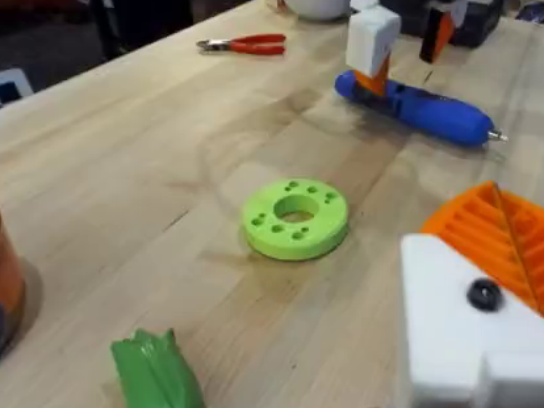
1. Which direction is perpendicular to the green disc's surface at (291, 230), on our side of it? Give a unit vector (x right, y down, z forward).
[-0.09, -0.76, -0.64]
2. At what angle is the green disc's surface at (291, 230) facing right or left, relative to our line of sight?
6° left
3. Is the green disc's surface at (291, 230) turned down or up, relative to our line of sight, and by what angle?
47° up
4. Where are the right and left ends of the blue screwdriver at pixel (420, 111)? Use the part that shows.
(507, 136) and (334, 86)
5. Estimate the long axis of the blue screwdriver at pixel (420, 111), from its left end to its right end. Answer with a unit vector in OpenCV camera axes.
[0.69, 0.35, -0.63]
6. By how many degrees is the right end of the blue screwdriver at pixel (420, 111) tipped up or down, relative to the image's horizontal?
16° down
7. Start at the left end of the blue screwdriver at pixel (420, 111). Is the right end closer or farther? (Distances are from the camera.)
closer
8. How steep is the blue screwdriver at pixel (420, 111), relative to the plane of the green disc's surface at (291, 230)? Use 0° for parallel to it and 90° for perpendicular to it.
4°
